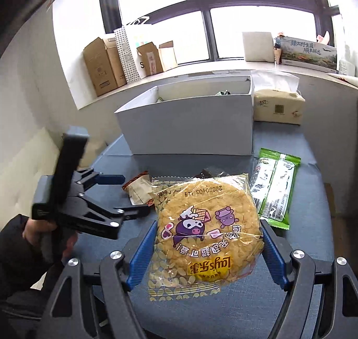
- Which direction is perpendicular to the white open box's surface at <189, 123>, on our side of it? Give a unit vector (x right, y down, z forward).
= x=-0.34, y=0.67, z=-0.66
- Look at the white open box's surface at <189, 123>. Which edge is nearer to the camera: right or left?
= right
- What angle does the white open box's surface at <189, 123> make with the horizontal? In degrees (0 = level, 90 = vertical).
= 90°
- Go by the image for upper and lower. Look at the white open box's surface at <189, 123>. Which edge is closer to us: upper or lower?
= upper
